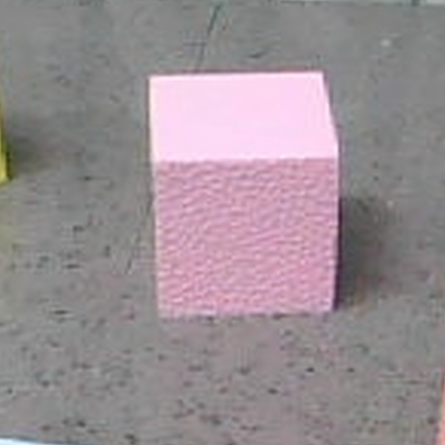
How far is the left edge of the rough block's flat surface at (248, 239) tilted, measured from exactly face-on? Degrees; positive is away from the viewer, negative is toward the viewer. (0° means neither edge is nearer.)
-2
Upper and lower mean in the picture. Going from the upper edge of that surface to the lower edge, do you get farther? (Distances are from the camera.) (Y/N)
Y
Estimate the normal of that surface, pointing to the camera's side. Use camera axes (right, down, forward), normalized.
x=0.02, y=0.51, z=-0.86
